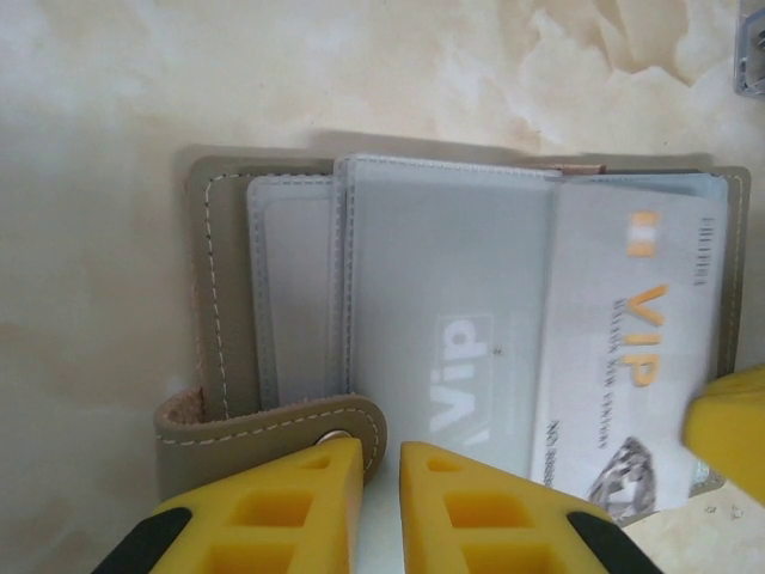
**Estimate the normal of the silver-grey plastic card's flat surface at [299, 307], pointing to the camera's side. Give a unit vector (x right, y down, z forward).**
(0.29, 0.02, -0.96)

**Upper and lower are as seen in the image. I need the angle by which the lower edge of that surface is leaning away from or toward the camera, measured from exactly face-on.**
4 deg away from the camera

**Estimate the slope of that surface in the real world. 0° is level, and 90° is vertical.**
8 deg

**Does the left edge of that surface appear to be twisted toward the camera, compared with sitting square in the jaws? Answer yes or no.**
yes

